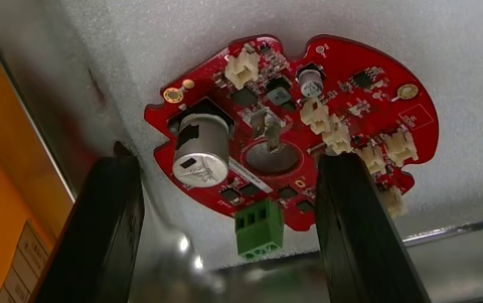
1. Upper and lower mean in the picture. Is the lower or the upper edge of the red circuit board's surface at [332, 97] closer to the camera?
upper
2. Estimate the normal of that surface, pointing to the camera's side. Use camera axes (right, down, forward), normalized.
x=-0.01, y=0.79, z=-0.61
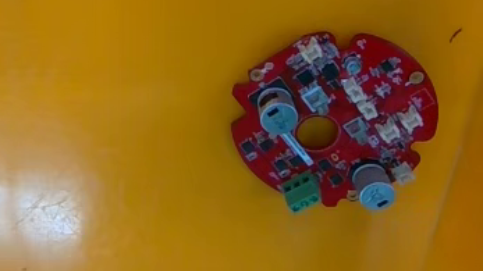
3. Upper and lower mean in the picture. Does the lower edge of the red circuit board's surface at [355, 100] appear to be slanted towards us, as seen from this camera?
no
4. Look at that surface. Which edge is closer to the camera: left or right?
left
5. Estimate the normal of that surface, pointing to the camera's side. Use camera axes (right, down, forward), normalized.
x=0.07, y=0.49, z=-0.87
